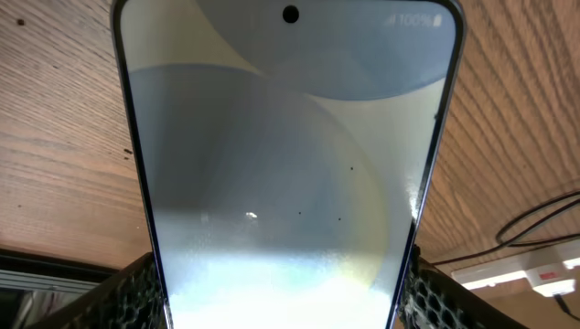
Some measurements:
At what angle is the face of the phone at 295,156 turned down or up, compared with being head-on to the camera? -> 22 degrees down.
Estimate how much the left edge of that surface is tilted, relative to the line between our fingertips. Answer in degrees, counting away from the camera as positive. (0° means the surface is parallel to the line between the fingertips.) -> 0
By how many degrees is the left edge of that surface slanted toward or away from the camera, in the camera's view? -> 1 degree toward.
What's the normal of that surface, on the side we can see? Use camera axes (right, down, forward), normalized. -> (0.00, 0.40, -0.91)
